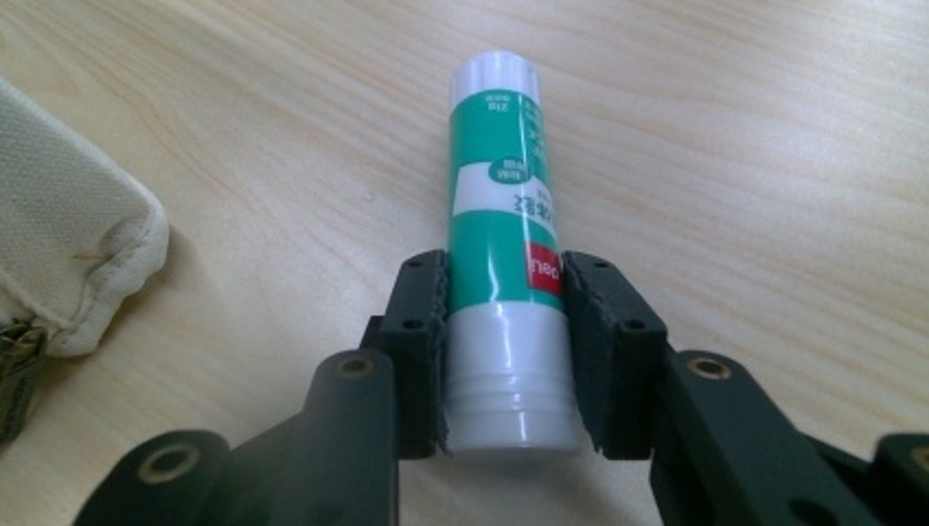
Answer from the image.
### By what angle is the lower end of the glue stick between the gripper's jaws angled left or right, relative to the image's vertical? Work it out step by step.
Ends: lower (516, 461); upper (489, 51)
Result: right by 4 deg

